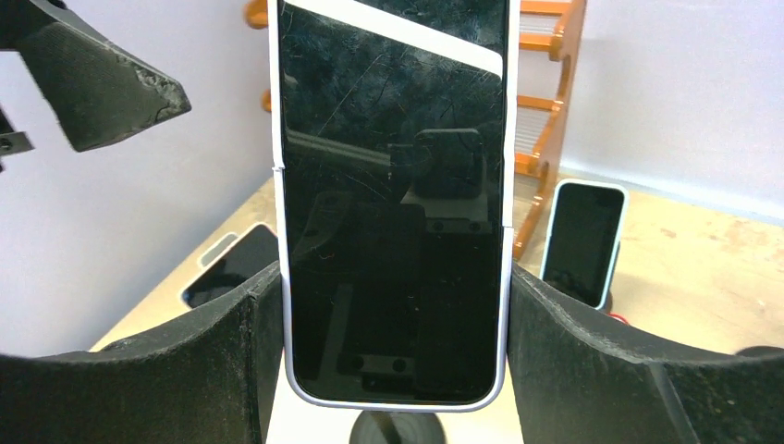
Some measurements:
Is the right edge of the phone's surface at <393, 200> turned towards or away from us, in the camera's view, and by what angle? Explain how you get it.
Normal (right, down, forward): x=-0.07, y=0.17, z=-0.98
Result: 4 degrees towards us.
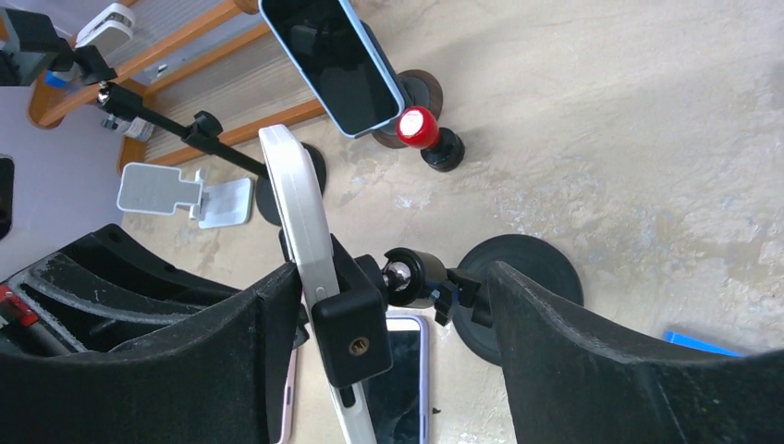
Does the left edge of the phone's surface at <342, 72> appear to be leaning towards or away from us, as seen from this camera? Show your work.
Normal (right, down, forward): x=-0.26, y=0.64, z=-0.72
Result: Away from us.
